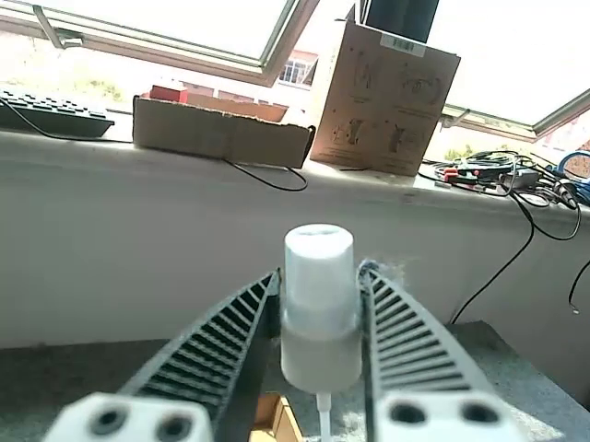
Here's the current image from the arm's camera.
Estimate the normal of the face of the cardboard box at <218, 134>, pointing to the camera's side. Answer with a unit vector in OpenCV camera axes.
x=0.20, y=0.57, z=-0.79

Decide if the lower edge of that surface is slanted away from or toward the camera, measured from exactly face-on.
away

